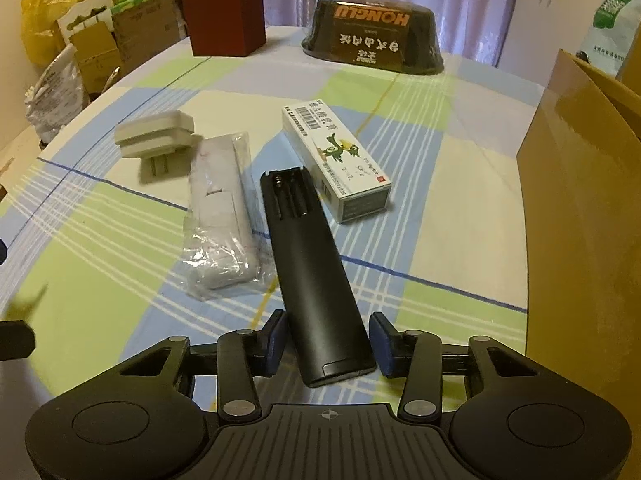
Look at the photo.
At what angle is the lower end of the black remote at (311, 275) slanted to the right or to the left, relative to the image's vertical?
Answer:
17 degrees right
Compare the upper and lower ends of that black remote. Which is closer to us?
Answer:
Lower
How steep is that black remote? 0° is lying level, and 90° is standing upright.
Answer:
1 degree
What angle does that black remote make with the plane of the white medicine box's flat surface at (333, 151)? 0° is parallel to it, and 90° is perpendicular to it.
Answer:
1 degree
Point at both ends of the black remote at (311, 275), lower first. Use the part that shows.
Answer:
(345, 380) and (280, 168)
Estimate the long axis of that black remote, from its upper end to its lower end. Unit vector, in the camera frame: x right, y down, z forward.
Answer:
[0.27, 0.79, -0.54]
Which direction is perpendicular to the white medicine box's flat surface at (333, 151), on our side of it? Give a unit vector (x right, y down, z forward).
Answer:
[-0.03, -0.57, -0.82]
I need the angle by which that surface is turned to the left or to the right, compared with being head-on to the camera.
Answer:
0 degrees
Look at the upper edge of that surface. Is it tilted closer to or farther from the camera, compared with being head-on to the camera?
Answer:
Farther
